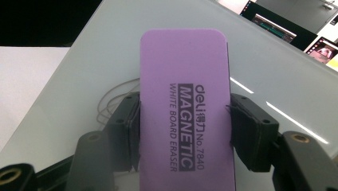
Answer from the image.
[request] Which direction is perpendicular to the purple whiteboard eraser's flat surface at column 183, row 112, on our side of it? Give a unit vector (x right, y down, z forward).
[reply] x=-0.03, y=-0.10, z=-0.99
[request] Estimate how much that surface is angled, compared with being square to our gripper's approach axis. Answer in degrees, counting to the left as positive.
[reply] 2
